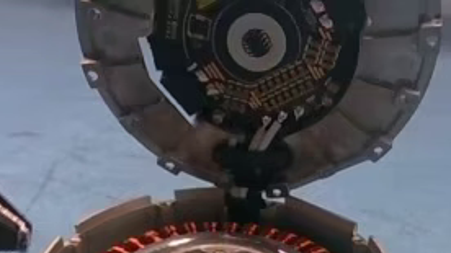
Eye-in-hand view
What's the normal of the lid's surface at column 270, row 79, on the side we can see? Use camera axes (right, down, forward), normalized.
(-0.16, 0.53, -0.83)
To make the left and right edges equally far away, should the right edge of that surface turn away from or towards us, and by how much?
Turn it 7 degrees away from us.
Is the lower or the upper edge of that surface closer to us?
The upper edge.
